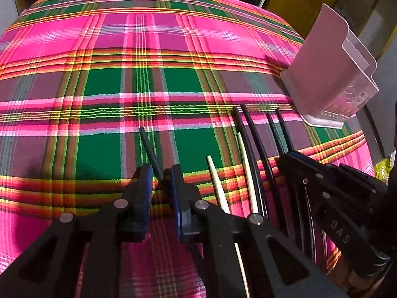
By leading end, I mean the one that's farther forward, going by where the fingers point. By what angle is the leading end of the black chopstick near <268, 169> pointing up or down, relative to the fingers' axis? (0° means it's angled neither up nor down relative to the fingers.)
Up by 47 degrees.

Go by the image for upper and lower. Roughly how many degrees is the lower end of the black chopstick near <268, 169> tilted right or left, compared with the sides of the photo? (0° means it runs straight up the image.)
Right by 18 degrees.

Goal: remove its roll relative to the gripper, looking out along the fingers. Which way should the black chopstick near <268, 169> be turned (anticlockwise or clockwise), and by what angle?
Turn it clockwise by 16 degrees.

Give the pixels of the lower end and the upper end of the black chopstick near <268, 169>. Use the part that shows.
<285, 236> and <241, 104>

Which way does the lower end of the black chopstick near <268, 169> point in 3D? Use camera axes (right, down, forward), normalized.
(0.28, 0.92, -0.28)

